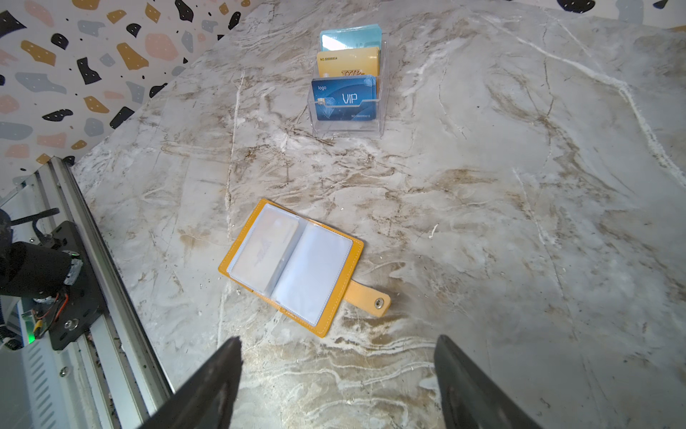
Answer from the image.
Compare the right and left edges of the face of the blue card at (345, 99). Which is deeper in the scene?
the left edge
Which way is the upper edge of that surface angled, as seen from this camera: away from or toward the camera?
toward the camera
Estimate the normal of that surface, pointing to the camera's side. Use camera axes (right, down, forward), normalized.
[-0.25, 0.69, -0.68]
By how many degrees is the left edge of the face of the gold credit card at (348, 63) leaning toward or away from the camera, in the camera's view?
16 deg away from the camera
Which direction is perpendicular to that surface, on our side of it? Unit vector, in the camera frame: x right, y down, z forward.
[-0.27, 0.16, -0.95]
